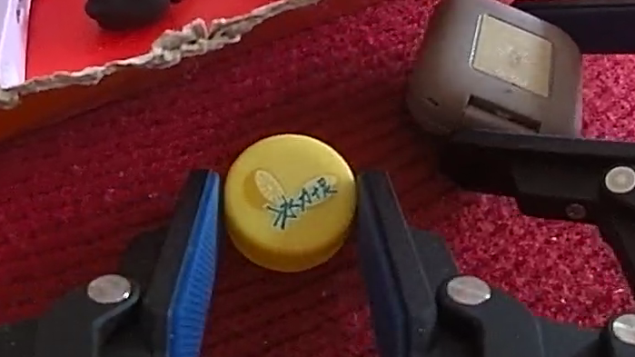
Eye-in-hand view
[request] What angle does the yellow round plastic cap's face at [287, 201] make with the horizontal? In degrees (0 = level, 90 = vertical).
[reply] 8 deg.
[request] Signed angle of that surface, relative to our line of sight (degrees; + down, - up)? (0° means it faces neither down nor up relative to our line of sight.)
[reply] -16
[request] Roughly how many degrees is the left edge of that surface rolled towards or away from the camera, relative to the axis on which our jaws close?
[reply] Towards by 1 deg.
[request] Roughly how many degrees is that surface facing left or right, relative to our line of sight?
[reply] Right by 2 deg.
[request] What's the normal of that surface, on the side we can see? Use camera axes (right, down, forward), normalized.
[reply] (0.08, -0.32, -0.95)
